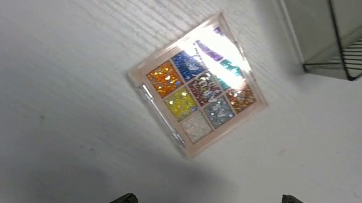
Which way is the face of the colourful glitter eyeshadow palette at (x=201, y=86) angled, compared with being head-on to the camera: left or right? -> right
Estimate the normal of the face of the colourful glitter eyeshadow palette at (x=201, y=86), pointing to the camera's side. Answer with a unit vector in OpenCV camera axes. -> (0.18, 0.10, -0.98)
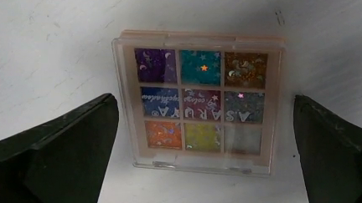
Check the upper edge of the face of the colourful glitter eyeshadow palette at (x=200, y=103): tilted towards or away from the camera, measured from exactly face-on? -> towards
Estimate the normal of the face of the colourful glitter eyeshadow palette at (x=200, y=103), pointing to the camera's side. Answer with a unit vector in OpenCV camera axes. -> (-0.18, 0.60, -0.78)
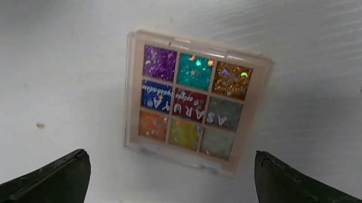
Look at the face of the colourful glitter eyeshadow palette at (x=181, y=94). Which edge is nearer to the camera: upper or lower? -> upper
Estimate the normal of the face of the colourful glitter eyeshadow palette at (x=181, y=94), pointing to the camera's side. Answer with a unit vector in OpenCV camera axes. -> (-0.29, 0.39, -0.87)
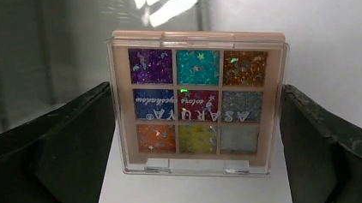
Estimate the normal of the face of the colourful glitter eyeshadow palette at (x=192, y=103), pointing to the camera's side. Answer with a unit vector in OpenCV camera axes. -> (-0.07, 0.55, -0.83)
